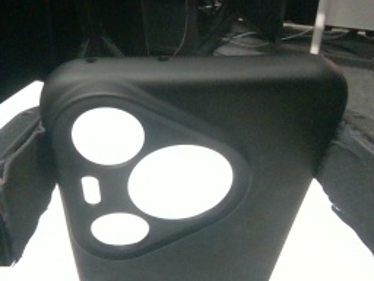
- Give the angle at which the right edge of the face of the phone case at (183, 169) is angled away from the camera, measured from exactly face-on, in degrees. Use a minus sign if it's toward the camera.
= 9
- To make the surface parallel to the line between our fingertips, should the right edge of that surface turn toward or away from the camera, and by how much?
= Turn it toward the camera by 3°.
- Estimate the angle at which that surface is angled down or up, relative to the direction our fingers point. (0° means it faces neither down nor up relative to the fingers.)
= Down by 6°.
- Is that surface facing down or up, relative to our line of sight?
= Down.
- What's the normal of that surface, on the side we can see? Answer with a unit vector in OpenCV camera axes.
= [0.14, 0.50, -0.86]
